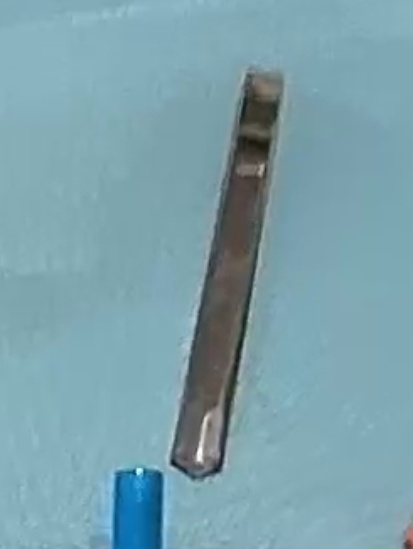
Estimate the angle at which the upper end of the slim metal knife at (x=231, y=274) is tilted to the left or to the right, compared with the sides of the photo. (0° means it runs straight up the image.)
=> 10 degrees right
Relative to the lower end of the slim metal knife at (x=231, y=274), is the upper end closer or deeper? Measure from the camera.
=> Deeper
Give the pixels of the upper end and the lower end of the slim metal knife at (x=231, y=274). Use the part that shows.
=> (x=267, y=70) and (x=193, y=479)
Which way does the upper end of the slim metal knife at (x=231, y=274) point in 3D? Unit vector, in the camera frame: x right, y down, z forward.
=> [0.14, -0.71, 0.69]
